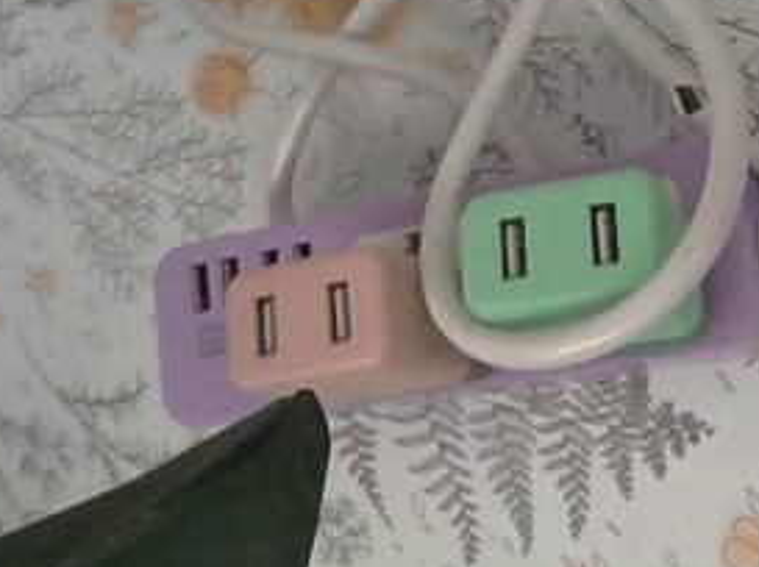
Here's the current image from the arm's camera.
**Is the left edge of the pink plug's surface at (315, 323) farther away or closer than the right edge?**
farther away

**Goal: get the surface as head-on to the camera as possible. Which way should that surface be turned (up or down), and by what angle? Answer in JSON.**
{"turn": "down", "degrees": 8}

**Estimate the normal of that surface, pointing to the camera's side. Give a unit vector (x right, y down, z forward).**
x=-0.54, y=-0.14, z=-0.83

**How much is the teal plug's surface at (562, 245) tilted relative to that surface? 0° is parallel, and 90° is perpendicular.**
6 deg

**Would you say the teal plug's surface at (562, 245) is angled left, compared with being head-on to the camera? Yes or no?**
yes

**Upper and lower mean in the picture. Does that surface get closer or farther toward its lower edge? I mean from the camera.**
closer

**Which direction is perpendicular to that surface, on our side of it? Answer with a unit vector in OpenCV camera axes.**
x=-0.47, y=-0.21, z=-0.86

